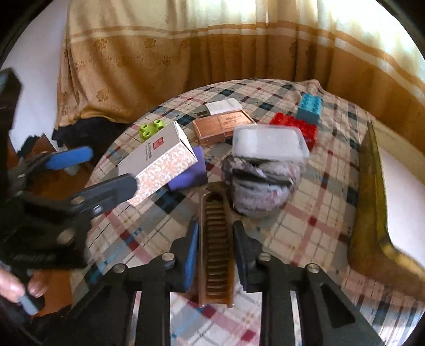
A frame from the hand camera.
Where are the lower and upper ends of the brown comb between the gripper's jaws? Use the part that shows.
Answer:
[217, 307] and [213, 182]
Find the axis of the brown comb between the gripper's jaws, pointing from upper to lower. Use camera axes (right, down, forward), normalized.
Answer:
[0.02, 0.75, -0.66]
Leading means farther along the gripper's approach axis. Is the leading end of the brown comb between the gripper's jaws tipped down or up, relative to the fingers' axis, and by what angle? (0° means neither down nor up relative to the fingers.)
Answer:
Up by 38 degrees.
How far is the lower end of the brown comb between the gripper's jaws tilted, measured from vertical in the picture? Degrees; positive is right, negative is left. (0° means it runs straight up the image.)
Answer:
2
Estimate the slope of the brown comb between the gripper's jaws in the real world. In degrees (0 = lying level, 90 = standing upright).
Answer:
2 degrees.
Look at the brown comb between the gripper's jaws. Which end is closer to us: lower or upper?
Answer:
Lower.
